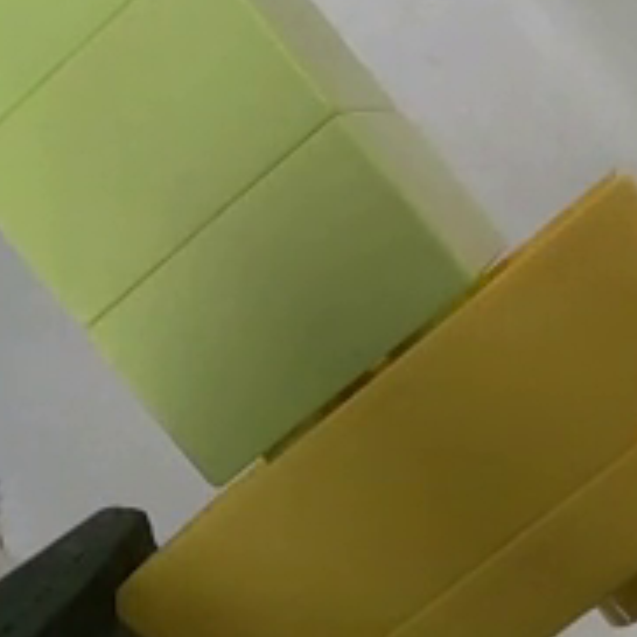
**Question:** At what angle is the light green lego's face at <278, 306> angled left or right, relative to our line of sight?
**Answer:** Left by 12°.

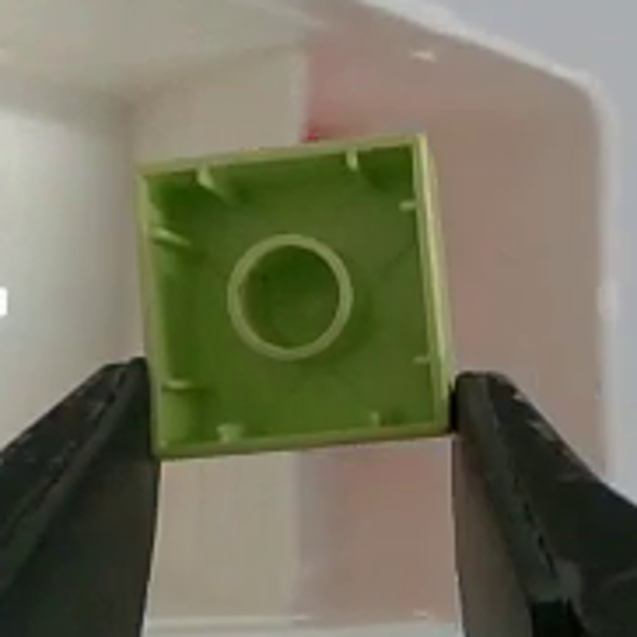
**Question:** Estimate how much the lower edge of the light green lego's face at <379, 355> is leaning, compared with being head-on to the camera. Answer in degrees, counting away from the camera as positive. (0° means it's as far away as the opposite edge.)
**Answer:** 0

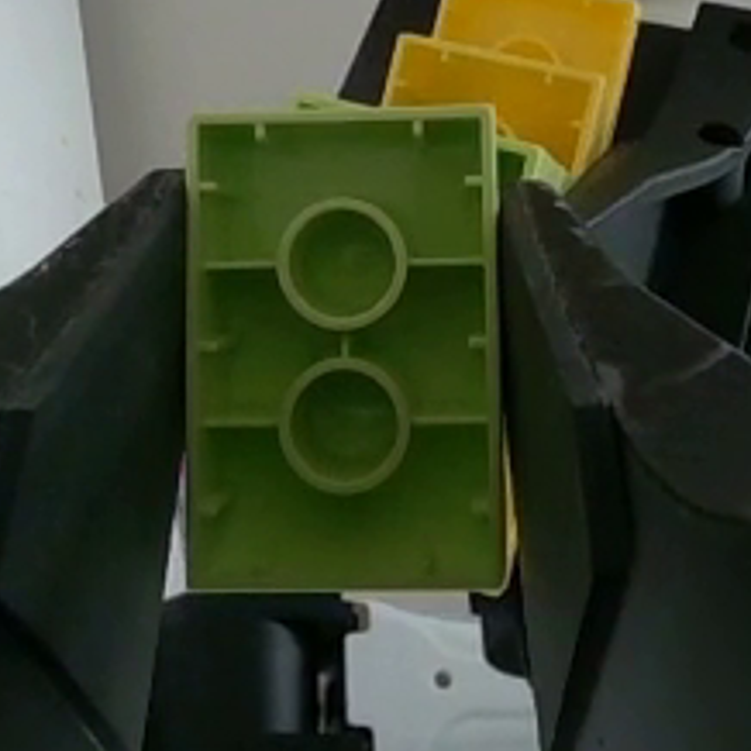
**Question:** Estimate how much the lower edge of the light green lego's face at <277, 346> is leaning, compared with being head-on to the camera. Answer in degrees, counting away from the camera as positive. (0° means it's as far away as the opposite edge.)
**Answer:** -6

